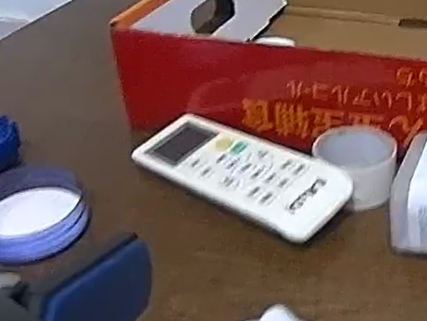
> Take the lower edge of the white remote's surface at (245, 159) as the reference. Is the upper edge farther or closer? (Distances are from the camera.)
farther
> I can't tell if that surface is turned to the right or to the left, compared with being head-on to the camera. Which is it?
left
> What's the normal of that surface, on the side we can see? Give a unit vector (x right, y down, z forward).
(-0.30, -0.78, -0.55)
